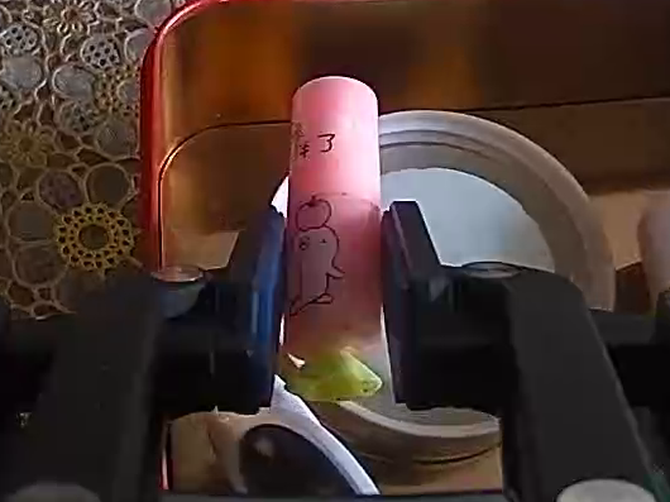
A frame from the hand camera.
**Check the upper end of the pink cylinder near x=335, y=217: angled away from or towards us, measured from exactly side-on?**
Away.

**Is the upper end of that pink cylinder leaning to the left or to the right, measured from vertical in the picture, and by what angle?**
2° left.

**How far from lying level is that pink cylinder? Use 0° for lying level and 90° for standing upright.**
1°.

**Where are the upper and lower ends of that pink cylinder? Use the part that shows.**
x=331, y=77 and x=339, y=357

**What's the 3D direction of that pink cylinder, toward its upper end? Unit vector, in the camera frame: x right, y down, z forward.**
(-0.03, -0.90, 0.43)

